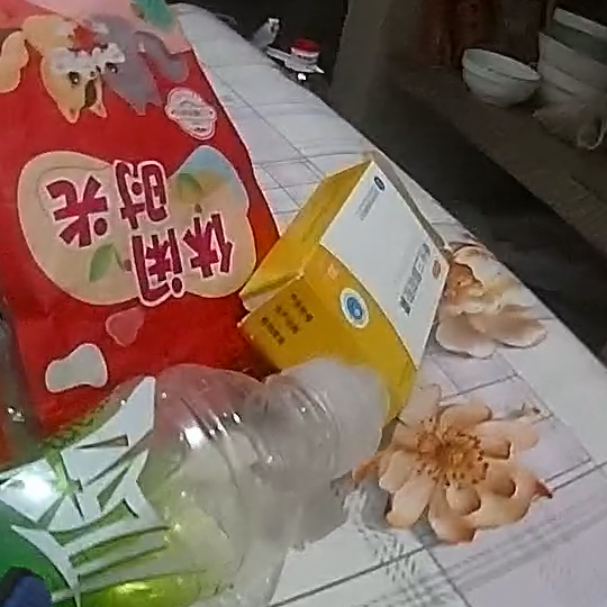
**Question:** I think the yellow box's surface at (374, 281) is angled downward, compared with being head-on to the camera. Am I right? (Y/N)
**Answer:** N

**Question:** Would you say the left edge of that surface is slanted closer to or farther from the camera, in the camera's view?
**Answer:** Closer to the camera

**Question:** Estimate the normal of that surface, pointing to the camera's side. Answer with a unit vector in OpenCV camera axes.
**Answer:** x=0.73, y=-0.39, z=-0.56

